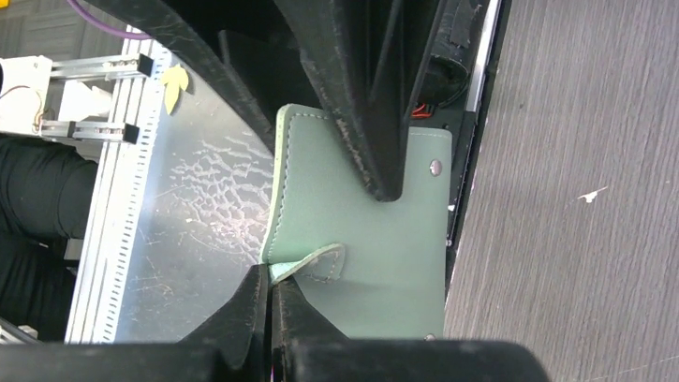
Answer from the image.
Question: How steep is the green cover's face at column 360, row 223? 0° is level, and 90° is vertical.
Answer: 55°

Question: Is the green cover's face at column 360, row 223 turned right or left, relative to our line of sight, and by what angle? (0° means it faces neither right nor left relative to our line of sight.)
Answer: Right by 35°

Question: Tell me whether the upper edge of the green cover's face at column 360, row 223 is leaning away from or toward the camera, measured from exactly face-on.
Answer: Toward the camera

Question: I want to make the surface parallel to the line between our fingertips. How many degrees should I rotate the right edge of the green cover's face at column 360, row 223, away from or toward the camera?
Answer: Turn it toward the camera by 23°

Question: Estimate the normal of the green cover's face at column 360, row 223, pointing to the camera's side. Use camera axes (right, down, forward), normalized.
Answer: [0.52, 0.09, -0.85]

